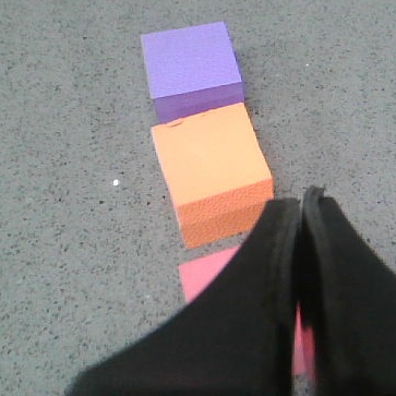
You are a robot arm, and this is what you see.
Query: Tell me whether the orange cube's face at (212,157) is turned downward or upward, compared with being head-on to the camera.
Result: upward
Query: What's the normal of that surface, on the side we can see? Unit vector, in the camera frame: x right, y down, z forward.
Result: (-0.14, -0.48, -0.86)
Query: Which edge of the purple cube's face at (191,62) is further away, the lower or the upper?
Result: the upper edge
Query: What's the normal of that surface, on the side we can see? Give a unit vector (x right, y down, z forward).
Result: (-0.14, -0.47, -0.87)
